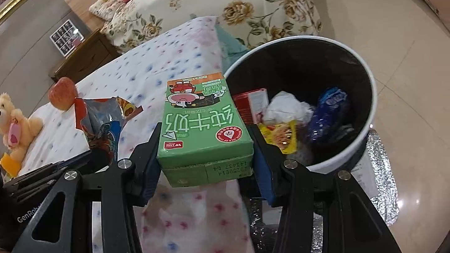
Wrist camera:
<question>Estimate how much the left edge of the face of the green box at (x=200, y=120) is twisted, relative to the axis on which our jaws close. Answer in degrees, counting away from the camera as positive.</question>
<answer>8</answer>
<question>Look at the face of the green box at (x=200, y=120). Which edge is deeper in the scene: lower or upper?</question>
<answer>the upper edge</answer>
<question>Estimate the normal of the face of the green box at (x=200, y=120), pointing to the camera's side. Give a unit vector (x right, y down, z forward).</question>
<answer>(-0.08, -0.73, -0.67)</answer>
